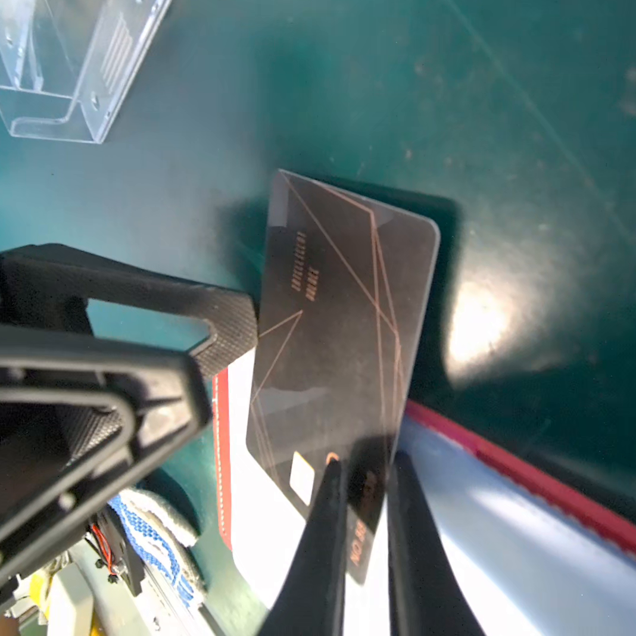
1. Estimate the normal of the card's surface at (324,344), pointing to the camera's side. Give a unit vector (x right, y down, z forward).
[-0.73, 0.21, -0.65]
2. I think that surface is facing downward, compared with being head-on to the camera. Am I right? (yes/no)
Yes
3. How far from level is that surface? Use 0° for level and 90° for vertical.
7 degrees
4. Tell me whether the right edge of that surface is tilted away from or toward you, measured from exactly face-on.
Toward me
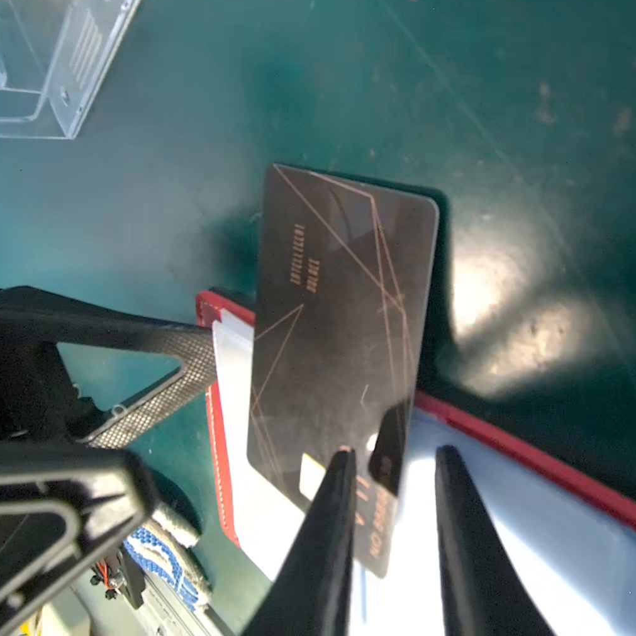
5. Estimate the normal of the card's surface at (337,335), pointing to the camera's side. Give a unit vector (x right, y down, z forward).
[-0.68, 0.27, -0.68]
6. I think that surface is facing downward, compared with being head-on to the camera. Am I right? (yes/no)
Yes
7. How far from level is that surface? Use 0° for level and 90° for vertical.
8 degrees
